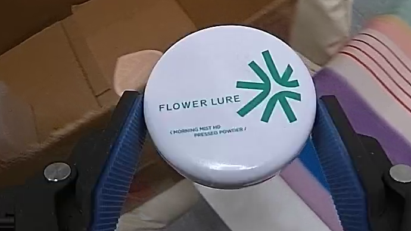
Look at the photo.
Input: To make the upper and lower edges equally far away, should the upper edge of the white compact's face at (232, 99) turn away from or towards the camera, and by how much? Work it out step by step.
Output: Normal (right, down, forward): [-0.08, -0.34, -0.94]
Result: turn it 23° towards the camera
